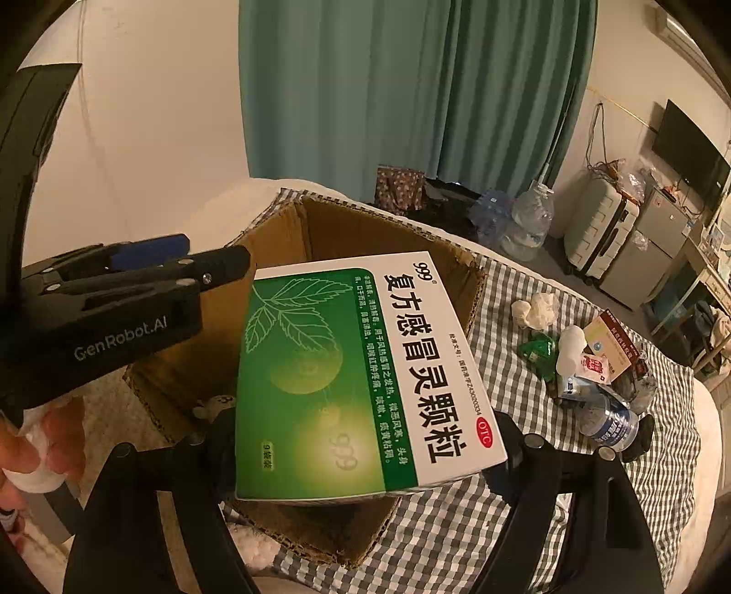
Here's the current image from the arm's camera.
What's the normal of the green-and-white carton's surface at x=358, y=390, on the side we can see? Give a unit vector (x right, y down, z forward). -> (0.00, -0.66, -0.75)
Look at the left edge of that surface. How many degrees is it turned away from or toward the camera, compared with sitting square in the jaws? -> 0°
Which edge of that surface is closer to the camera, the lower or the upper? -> the lower edge
